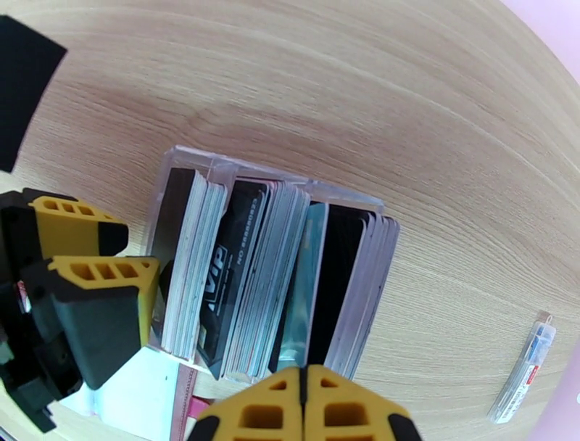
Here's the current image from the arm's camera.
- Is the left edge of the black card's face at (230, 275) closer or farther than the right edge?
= Farther
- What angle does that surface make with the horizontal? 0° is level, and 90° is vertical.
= 54°
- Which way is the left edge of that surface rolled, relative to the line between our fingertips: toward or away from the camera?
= Away
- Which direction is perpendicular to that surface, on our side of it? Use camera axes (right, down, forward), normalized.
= x=-0.70, y=-0.19, z=-0.69
